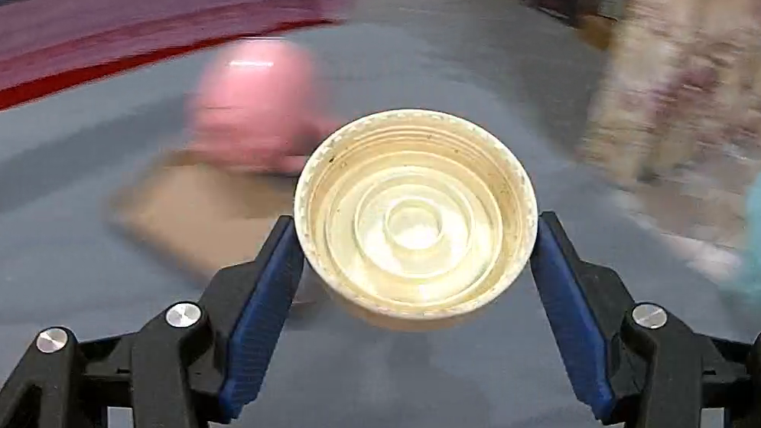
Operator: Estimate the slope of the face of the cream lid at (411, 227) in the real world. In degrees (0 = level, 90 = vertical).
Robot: 25 degrees
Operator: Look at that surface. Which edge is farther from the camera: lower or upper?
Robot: the upper edge
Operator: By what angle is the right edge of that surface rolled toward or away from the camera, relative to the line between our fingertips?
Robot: 1 degree away from the camera
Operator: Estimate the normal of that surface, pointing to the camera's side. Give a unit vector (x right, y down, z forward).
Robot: (-0.03, -0.30, -0.95)
